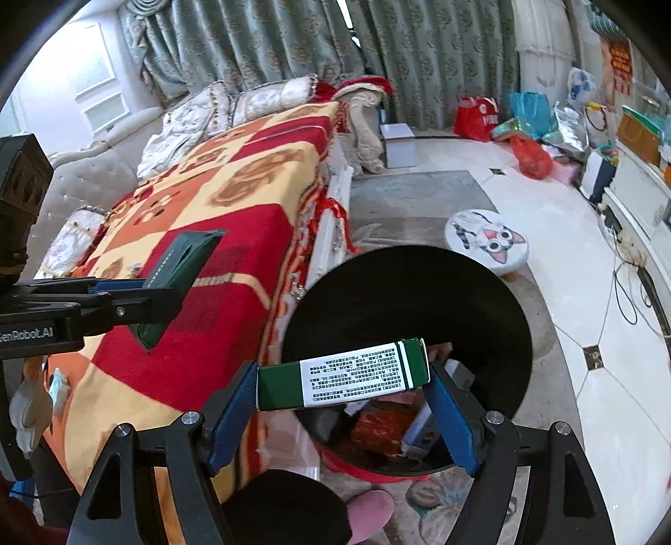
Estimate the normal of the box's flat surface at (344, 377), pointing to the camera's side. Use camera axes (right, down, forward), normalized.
(-0.17, -0.54, -0.83)
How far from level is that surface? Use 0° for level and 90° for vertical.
10 degrees
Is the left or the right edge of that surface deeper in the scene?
left
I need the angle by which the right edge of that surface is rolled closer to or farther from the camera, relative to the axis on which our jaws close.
10 degrees closer
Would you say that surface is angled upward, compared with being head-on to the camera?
yes
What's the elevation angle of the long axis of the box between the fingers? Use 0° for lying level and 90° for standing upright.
1 degree
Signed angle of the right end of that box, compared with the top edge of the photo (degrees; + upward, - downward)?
12
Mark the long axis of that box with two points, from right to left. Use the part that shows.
(427, 356) and (253, 394)
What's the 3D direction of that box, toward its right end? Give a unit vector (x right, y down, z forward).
(0.97, -0.25, -0.04)
